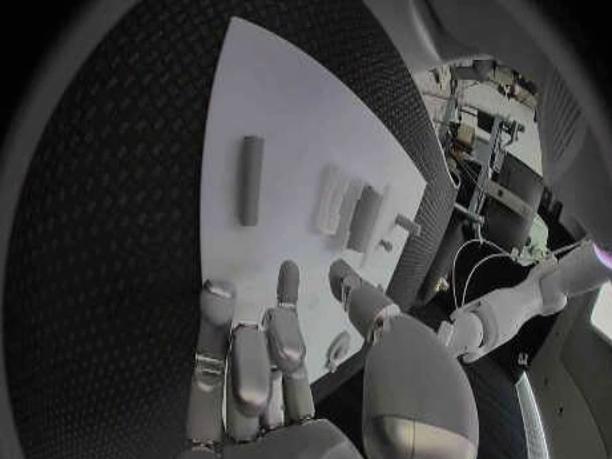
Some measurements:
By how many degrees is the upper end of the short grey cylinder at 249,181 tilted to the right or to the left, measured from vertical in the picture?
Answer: To the right by 3°.
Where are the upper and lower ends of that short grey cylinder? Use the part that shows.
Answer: 253,136 and 248,225
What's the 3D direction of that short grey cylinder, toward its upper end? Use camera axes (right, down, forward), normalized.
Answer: x=0.17, y=-0.94, z=-0.30
